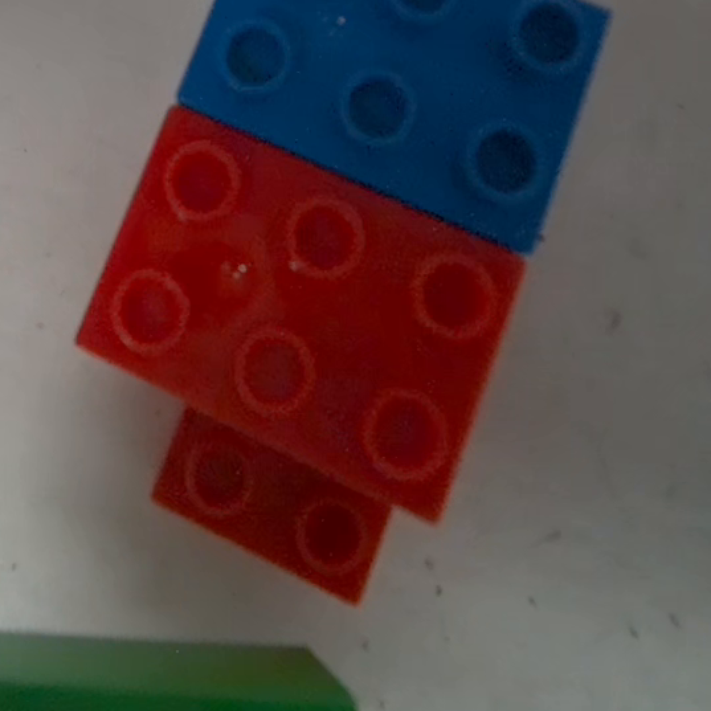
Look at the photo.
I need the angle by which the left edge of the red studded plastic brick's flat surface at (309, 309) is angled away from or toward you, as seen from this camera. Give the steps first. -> Normal (right, down, forward): x=0.15, y=0.14, z=-0.98
Result: toward by 6 deg
